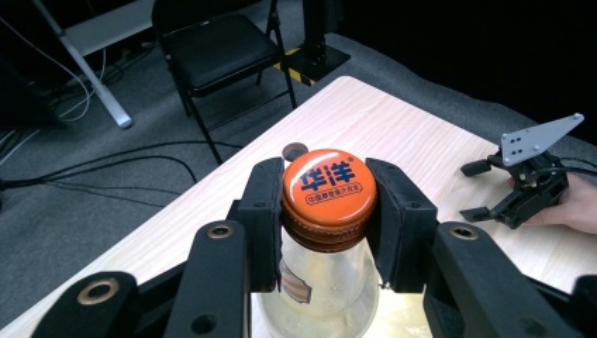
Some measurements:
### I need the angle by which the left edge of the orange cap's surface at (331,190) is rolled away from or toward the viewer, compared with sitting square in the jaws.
away from the viewer by 2 degrees

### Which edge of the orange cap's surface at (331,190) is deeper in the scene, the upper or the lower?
the upper edge

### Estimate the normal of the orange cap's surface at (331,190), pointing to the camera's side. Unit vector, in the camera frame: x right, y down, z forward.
[-0.03, -0.66, -0.75]

